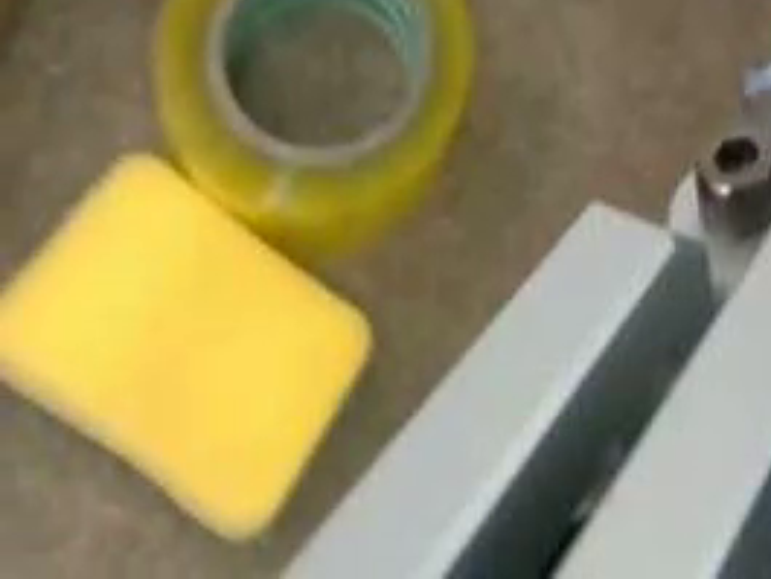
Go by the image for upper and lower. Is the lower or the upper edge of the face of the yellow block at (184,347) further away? the upper edge
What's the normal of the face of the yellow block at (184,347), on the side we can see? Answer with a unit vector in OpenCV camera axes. (0.11, -0.23, -0.97)
